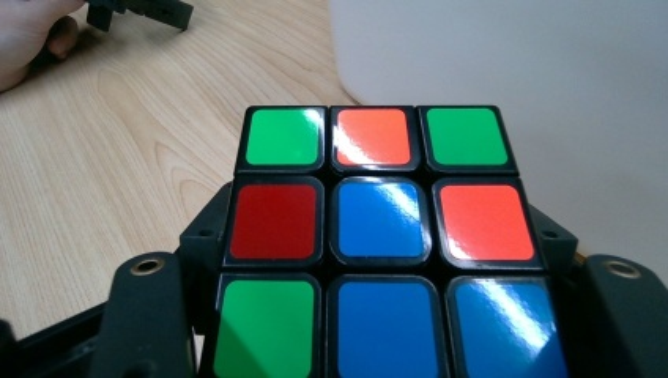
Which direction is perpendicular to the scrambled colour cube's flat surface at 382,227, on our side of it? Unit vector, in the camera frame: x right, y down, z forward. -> x=-0.01, y=-0.51, z=-0.86
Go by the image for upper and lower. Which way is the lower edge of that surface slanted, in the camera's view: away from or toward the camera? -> toward
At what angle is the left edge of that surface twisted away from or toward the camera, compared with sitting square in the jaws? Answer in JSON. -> {"direction": "away", "degrees": 1}
